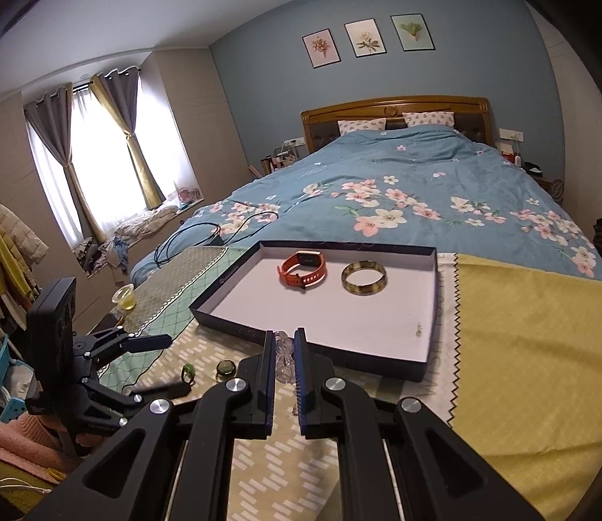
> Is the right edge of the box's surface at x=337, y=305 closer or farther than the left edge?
Closer.
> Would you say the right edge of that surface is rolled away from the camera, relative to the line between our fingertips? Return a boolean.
False
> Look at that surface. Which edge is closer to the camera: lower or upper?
The lower edge.
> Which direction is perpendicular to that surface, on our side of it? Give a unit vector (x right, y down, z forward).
(-0.23, -0.82, -0.52)
